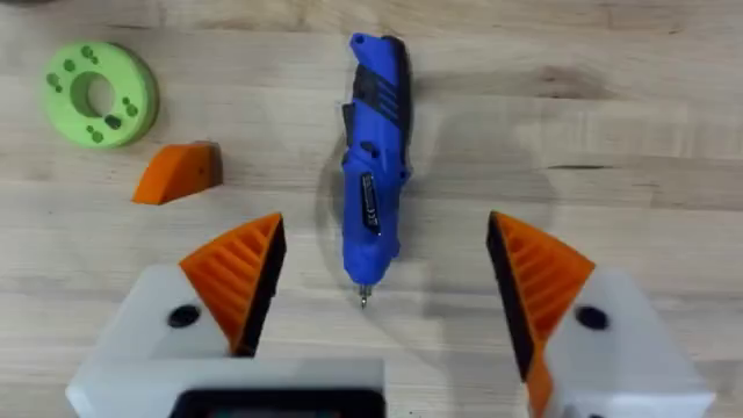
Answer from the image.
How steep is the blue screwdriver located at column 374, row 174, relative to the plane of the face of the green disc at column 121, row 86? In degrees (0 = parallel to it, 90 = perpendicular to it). 3 deg
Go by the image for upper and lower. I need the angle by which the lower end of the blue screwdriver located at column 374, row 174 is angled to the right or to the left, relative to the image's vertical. to the left by 4 deg
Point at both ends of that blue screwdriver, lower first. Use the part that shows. column 364, row 308 and column 385, row 35
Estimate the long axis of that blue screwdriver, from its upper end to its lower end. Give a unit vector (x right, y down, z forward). (-0.07, 0.99, 0.13)
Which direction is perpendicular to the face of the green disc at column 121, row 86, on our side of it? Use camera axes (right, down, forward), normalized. (-0.04, 0.18, -0.98)
